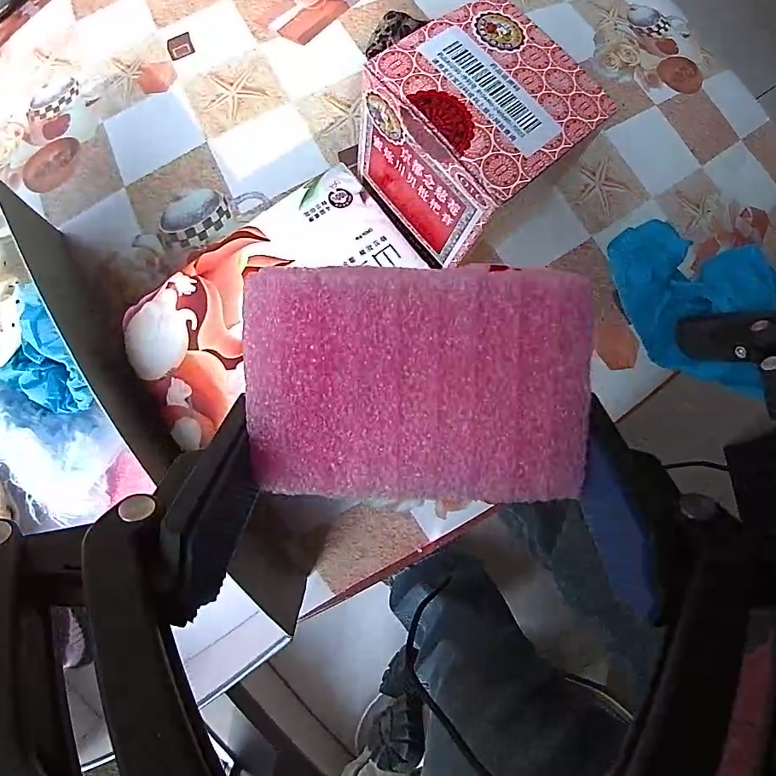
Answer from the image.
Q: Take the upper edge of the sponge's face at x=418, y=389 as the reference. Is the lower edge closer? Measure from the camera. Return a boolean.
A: False
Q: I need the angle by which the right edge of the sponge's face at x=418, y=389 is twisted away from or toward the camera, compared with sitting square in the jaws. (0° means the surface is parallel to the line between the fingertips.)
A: Toward the camera by 1°
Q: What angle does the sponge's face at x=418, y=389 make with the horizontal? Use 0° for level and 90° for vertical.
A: 18°
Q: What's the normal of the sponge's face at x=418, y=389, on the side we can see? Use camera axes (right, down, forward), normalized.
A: x=-0.05, y=0.24, z=-0.97
